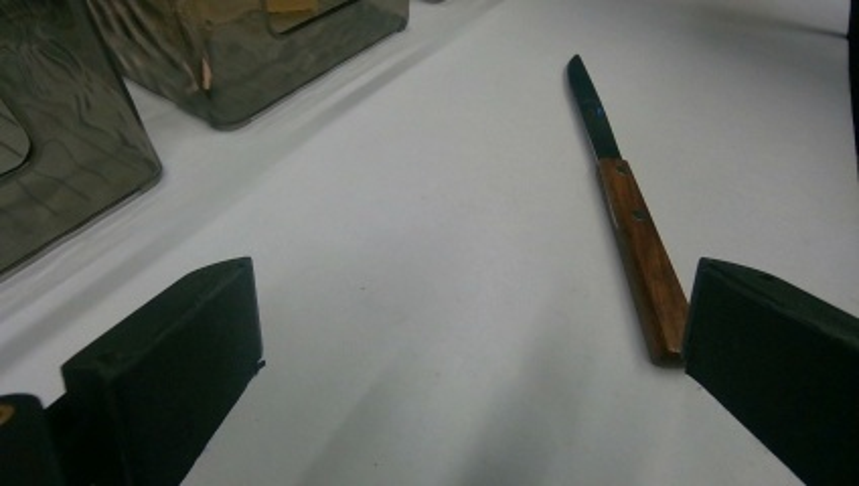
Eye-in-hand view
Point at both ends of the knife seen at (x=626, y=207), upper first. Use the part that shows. (x=573, y=56) and (x=680, y=364)
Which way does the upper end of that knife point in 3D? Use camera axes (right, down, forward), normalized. (0.06, -0.74, 0.67)
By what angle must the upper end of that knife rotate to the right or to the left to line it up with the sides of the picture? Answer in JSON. {"turn": "right", "degrees": 19}
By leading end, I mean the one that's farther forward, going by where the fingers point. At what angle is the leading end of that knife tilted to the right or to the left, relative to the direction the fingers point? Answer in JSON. {"direction": "right", "degrees": 4}
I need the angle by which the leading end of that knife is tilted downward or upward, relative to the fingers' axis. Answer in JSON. {"direction": "up", "degrees": 30}
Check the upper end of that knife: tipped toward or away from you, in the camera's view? away
